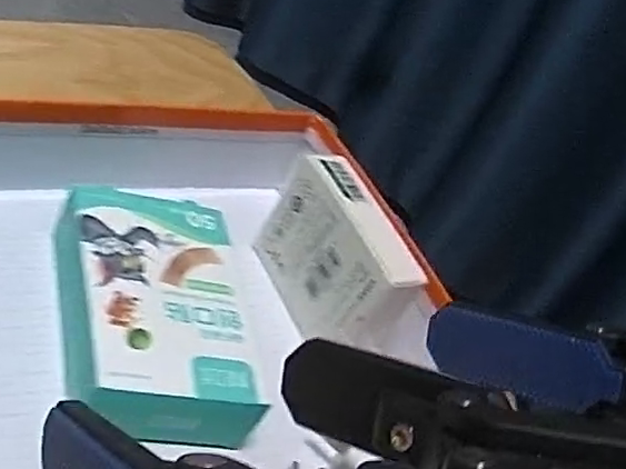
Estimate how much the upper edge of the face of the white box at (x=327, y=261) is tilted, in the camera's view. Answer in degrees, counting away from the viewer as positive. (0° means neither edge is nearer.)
-2
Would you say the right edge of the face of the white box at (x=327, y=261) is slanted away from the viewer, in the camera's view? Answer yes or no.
no
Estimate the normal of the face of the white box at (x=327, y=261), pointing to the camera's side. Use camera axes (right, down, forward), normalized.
(-0.70, 0.01, -0.71)
